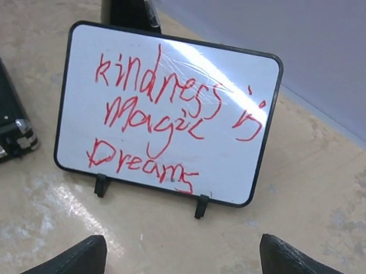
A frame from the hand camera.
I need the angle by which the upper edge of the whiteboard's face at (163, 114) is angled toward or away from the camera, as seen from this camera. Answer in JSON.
{"direction": "away", "degrees": 5}

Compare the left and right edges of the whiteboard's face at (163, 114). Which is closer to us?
right

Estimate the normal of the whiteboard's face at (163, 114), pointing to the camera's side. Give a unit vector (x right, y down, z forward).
x=-0.12, y=-0.02, z=-0.99

